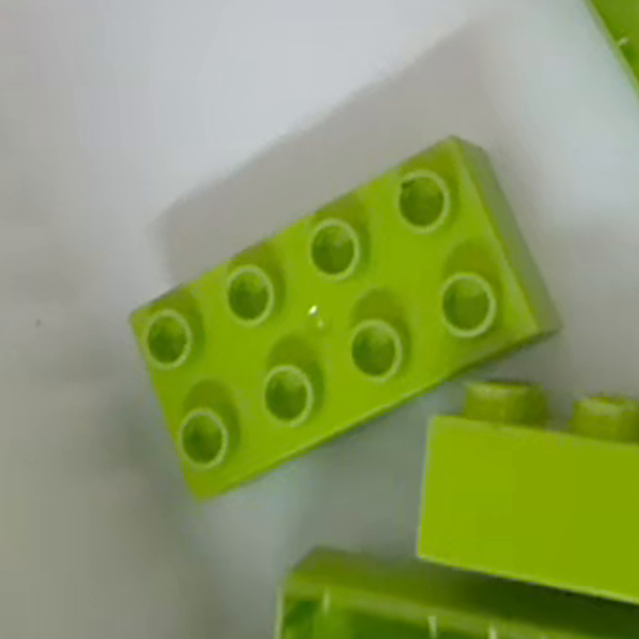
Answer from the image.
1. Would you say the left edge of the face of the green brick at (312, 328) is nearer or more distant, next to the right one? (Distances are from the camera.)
more distant
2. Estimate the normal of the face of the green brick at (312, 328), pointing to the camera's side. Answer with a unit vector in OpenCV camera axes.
[-0.34, -0.02, -0.94]
